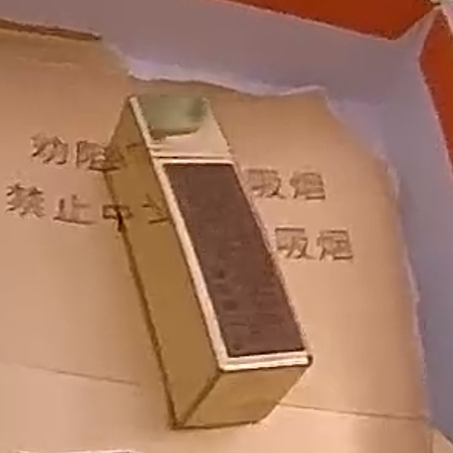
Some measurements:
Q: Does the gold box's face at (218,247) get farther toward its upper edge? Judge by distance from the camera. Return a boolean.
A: true
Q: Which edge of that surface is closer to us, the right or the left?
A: left
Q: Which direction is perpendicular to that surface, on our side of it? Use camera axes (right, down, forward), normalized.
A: [0.31, -0.62, -0.72]
